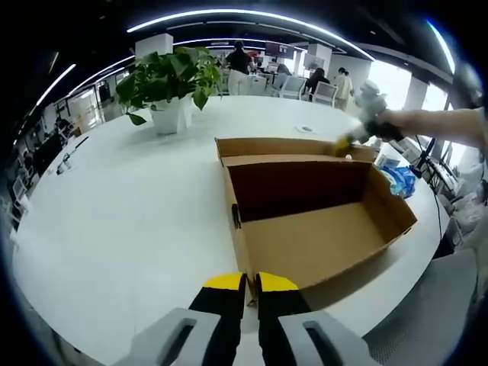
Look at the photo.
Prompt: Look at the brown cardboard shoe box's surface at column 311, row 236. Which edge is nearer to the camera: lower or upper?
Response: Lower

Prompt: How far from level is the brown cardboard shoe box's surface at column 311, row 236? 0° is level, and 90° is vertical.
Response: 0 degrees

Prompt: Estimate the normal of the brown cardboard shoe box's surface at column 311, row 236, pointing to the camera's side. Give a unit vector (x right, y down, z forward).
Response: (0.04, -0.75, -0.66)

